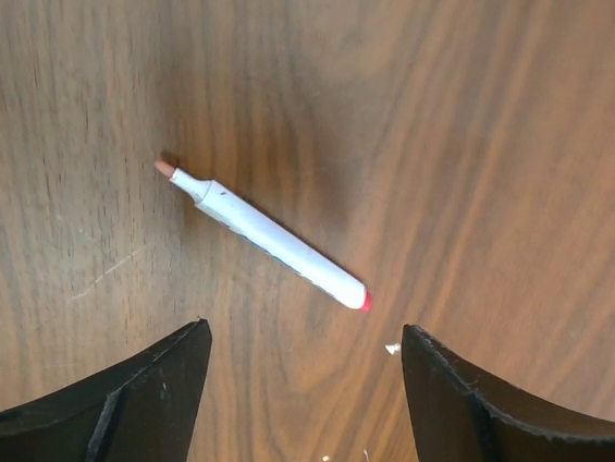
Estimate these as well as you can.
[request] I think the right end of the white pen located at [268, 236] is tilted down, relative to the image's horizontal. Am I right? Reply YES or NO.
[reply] YES
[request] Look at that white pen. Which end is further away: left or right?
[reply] Right
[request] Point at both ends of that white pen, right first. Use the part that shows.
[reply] [370, 306] and [157, 160]
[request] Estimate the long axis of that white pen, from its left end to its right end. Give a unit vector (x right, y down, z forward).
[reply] (0.76, 0.55, 0.35)
